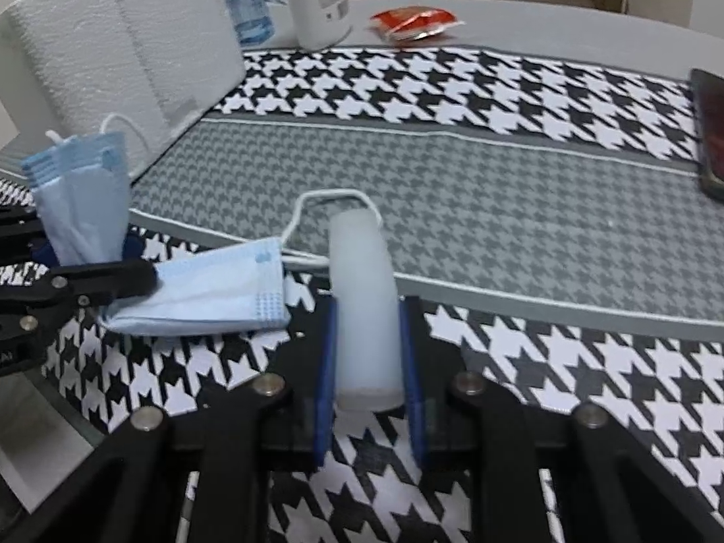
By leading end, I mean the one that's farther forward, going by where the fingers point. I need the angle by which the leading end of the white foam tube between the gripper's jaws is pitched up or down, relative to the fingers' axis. 18° up.
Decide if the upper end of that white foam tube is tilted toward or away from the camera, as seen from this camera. Away.
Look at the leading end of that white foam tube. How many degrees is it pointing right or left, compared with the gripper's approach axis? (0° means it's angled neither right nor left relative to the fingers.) 5° left.
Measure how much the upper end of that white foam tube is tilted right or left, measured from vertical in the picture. 7° left.
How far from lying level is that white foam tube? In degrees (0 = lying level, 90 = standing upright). 11°.
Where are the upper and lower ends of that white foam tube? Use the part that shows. 352,207 and 377,412
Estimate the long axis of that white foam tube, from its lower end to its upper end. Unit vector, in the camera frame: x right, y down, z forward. (-0.08, -0.67, 0.74)
